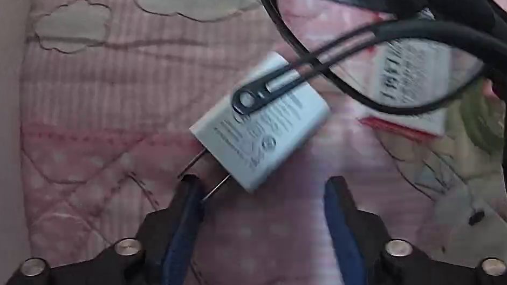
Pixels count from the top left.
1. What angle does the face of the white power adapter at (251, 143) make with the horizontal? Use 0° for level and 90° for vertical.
8°
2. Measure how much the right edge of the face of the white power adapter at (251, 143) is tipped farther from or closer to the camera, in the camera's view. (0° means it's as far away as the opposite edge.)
farther by 10°
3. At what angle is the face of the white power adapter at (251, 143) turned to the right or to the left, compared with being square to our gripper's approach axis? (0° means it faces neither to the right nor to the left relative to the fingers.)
right by 12°
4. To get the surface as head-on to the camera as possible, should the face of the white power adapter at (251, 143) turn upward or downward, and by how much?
turn it up by 3°
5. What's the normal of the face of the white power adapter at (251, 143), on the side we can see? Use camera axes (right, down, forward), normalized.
x=0.18, y=0.05, z=-0.98
